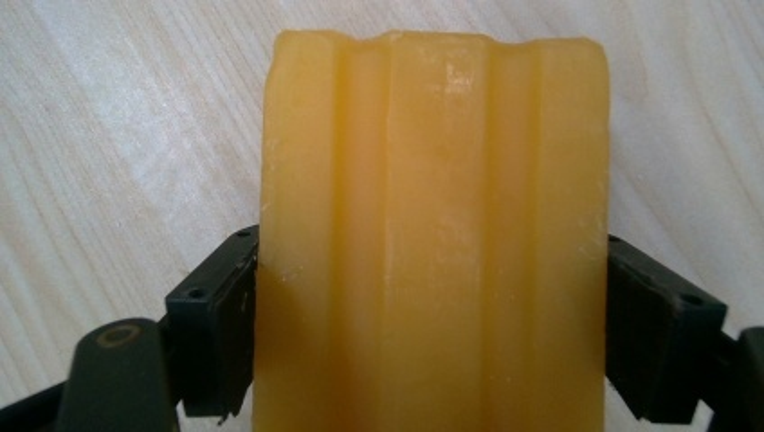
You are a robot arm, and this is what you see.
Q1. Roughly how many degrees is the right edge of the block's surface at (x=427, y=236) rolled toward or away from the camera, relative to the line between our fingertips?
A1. 1 degree toward

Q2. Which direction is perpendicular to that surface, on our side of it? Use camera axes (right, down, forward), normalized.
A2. (-0.01, -0.02, -1.00)

